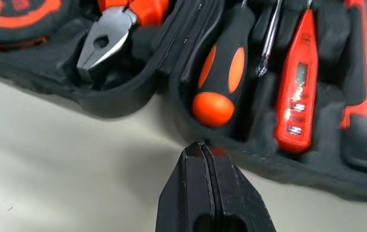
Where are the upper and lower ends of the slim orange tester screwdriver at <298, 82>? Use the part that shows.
<308, 1> and <290, 152>
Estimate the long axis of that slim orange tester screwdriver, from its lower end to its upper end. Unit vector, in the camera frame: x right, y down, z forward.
x=0.31, y=-0.81, z=0.51
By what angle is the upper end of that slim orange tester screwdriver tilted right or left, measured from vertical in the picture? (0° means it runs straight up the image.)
Right by 7°.
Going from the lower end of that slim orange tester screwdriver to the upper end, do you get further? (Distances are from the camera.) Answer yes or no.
Yes.
